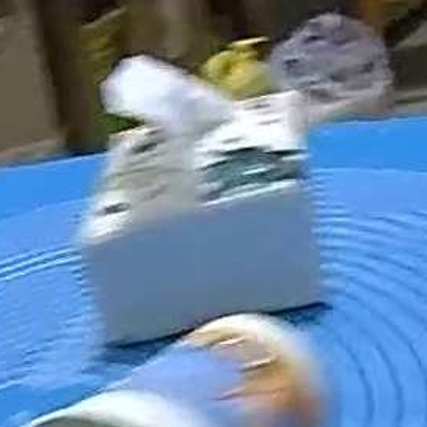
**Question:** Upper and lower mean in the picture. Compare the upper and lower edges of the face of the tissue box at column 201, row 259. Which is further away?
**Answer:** lower

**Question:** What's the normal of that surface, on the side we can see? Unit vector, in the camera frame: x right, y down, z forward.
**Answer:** x=-0.05, y=0.28, z=-0.96

